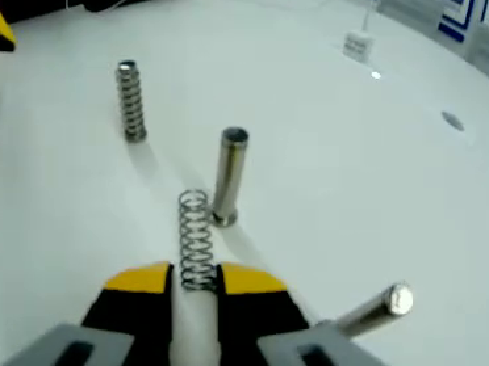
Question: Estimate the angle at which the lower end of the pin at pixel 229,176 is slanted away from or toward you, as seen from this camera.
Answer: 49 degrees away

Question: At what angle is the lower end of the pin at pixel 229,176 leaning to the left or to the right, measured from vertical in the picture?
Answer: 9 degrees left

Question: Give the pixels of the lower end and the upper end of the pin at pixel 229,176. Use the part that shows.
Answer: 220,226 and 236,126

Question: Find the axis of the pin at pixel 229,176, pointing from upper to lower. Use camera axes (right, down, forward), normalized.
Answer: x=-0.14, y=0.66, z=0.74

